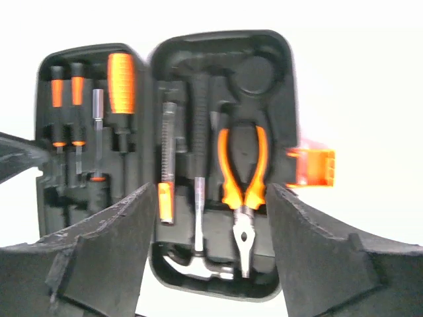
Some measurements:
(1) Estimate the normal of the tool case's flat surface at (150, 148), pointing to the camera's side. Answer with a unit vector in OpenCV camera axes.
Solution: [-0.28, 0.02, -0.96]
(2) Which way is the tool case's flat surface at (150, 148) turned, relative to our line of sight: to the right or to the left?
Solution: to the left
